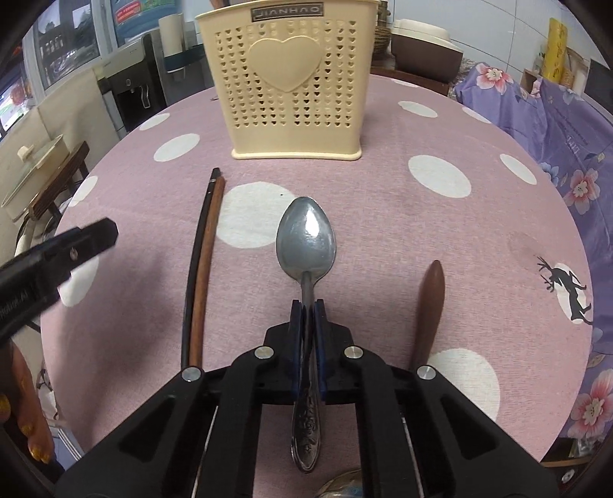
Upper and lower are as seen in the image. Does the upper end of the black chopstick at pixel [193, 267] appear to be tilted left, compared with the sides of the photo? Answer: no
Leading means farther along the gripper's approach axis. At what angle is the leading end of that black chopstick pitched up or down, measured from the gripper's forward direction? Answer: up by 40 deg
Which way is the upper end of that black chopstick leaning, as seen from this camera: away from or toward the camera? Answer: away
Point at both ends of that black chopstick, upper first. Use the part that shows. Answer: [216, 167] and [184, 369]
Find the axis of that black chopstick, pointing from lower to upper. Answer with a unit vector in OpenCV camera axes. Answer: (-0.11, -0.82, 0.56)
